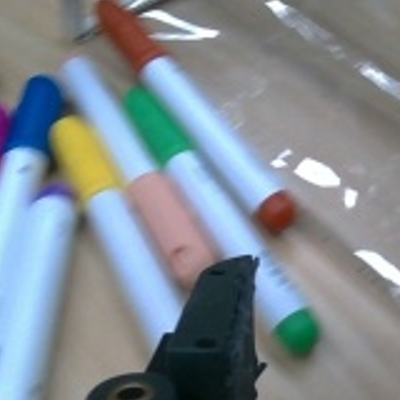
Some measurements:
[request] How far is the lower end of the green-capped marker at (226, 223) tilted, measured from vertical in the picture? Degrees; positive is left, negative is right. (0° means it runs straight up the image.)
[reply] -36
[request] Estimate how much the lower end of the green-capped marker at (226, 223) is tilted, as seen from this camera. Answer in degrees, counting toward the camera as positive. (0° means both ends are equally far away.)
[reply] 32
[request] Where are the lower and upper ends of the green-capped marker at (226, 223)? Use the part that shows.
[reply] (316, 347) and (130, 90)
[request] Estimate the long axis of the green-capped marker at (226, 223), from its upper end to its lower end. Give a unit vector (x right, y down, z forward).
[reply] x=0.48, y=0.69, z=-0.54
